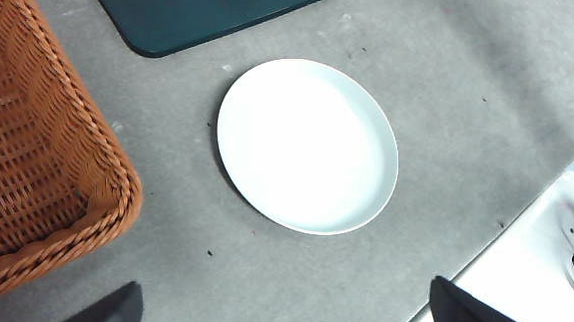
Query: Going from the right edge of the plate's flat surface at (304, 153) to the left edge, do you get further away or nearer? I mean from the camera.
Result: nearer
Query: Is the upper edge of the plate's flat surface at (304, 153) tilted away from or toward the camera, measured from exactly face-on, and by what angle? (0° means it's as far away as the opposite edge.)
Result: 26° away
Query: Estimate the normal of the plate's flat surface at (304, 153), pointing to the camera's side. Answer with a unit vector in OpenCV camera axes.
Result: (0.32, -0.40, -0.86)
